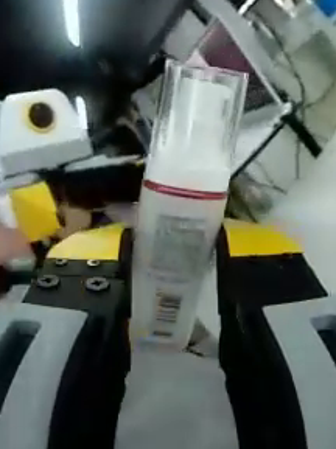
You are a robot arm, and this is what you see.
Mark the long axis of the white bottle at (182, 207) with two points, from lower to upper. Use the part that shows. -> (156, 345) and (204, 66)
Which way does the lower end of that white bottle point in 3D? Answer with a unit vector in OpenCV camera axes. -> [-0.14, 0.91, 0.39]
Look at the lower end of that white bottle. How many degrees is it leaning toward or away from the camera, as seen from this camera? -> 24° away from the camera
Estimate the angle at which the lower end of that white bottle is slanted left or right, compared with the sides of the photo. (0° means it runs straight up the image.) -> 10° left
